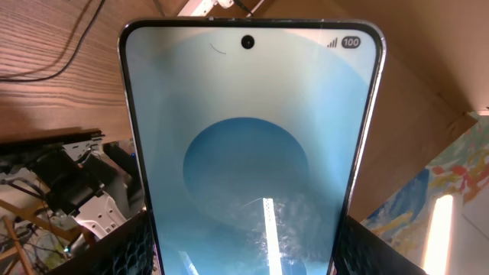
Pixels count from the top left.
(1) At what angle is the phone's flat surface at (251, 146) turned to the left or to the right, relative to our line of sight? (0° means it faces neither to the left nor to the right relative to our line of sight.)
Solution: 0 deg
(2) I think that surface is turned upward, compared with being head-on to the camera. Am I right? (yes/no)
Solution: no
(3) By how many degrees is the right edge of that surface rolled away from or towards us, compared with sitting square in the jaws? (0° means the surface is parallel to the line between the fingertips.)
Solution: 1 deg towards us
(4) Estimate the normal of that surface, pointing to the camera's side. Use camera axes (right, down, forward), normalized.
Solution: (-0.02, 0.36, -0.93)
